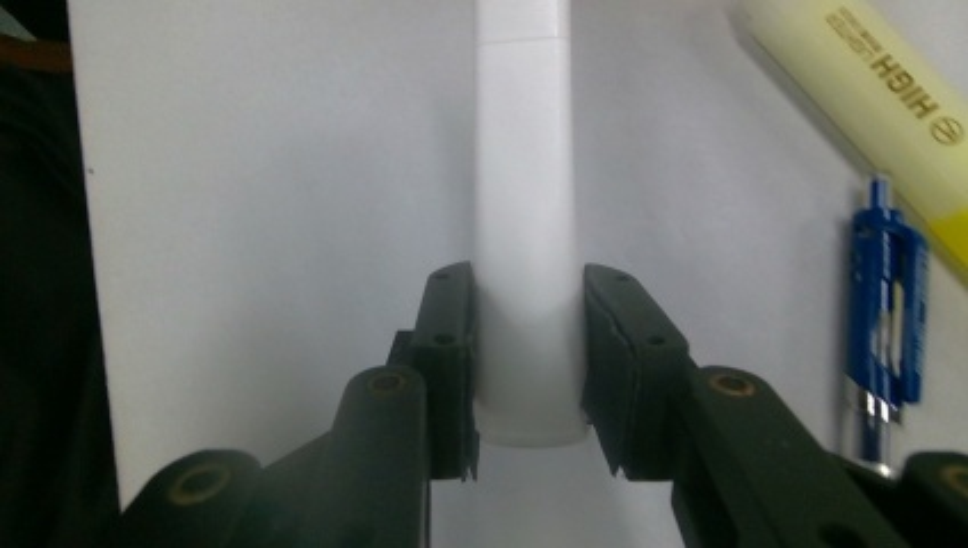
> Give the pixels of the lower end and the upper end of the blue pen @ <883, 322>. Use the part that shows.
<876, 472> and <890, 176>
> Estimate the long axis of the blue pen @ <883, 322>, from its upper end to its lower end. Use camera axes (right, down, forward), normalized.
[-0.18, 0.97, -0.16]
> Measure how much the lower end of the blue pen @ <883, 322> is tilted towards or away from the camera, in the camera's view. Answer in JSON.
{"direction": "towards", "degrees": 10}
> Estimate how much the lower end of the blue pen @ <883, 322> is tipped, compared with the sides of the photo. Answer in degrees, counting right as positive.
-3
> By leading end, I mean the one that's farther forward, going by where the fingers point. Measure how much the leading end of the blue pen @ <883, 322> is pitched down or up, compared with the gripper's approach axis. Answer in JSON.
{"direction": "up", "degrees": 63}
